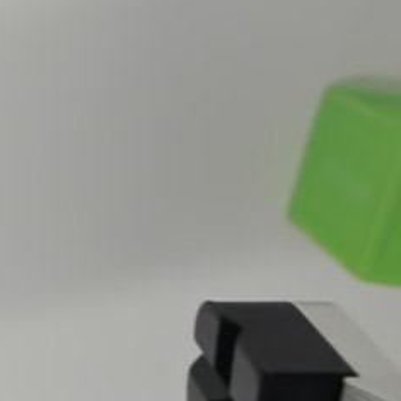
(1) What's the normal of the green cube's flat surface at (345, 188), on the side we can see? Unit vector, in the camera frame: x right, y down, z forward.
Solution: [-0.89, -0.13, -0.44]
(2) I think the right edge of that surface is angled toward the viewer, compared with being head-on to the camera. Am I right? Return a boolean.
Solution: true
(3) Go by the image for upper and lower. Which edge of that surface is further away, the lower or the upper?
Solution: the upper edge
